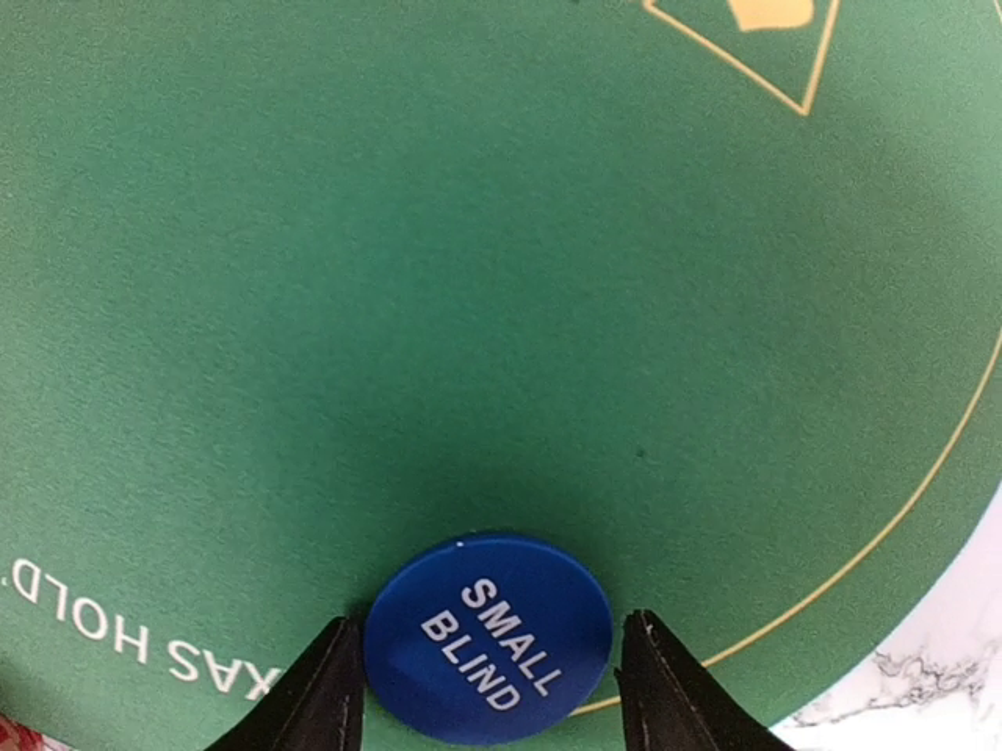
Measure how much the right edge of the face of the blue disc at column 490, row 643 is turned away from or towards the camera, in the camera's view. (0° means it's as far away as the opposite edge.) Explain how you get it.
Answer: Normal (right, down, forward): [0.12, 0.06, -0.99]
Result: away by 7°
